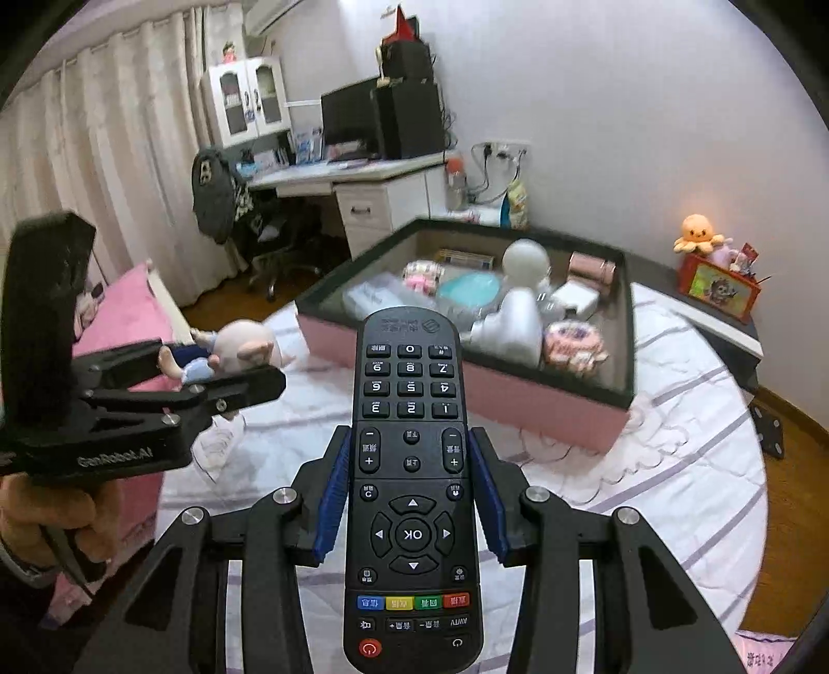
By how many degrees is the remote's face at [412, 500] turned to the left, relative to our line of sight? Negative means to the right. -3
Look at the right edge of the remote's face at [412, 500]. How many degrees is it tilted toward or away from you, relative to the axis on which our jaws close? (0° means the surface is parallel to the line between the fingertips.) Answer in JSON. {"direction": "away", "degrees": 2}
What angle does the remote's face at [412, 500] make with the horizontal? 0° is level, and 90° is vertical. 16°
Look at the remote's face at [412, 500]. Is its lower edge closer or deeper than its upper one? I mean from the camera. closer
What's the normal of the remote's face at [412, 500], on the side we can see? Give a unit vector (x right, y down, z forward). x=0.05, y=-0.62, z=-0.78
